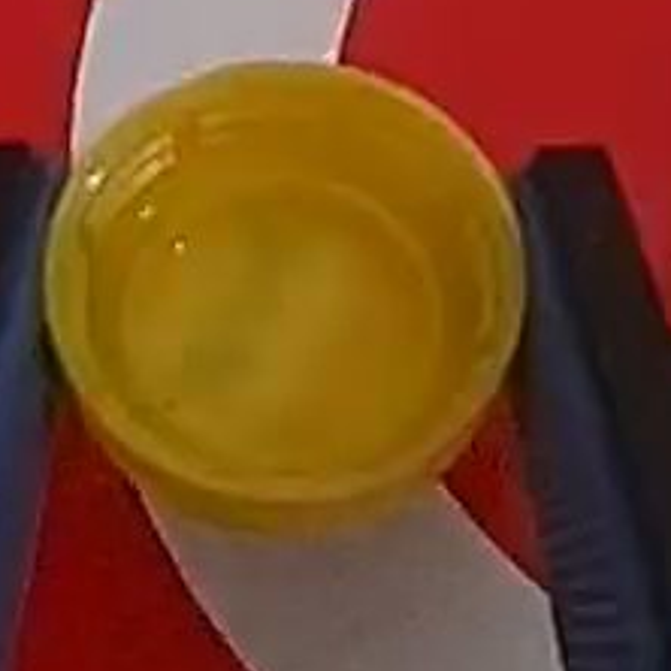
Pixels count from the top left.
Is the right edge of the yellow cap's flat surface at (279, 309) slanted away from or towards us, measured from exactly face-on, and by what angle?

Away from us by 7°

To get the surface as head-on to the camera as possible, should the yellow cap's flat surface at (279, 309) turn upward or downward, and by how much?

Turn it downward by 7°

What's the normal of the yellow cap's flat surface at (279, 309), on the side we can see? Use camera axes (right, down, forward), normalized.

x=0.15, y=-0.12, z=-0.98

